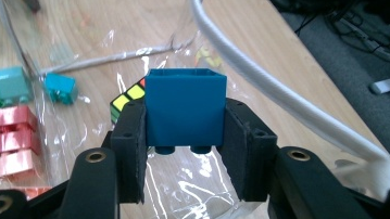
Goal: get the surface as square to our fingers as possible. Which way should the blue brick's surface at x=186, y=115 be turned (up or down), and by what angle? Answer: Turn it 6 deg down
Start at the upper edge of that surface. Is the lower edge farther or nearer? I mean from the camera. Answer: Farther
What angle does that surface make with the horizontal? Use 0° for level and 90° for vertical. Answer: 41 deg
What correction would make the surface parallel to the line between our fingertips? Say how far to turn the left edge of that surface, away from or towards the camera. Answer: 0 deg
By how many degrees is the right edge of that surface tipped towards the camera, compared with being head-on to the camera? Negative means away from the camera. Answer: -6
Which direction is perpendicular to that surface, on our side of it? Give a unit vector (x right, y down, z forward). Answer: [0.13, 0.24, -0.96]
